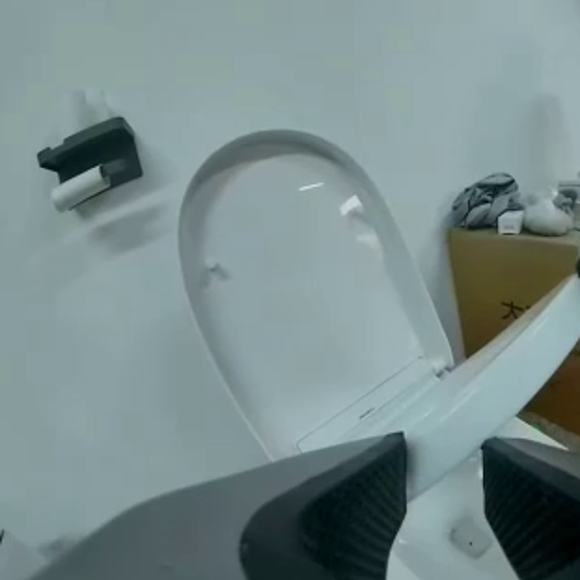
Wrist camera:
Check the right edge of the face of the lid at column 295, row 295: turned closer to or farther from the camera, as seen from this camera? Farther
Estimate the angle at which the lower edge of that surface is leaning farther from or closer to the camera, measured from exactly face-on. 3 degrees farther
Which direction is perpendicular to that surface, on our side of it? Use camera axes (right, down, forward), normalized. [0.18, 0.03, -0.98]
